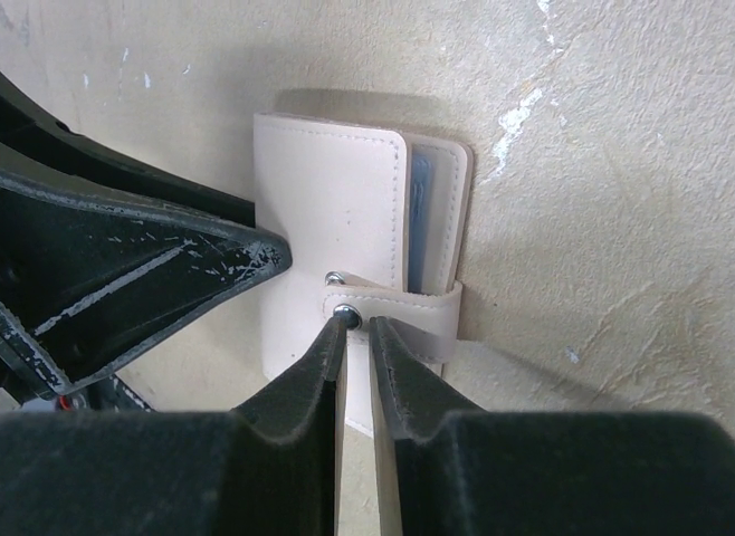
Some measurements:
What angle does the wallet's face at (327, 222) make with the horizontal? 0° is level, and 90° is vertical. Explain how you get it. Normal (right, down, forward): [-0.63, 0.27, -0.73]
Up: [-0.64, 0.27, -0.72]
Result: 1 degree.
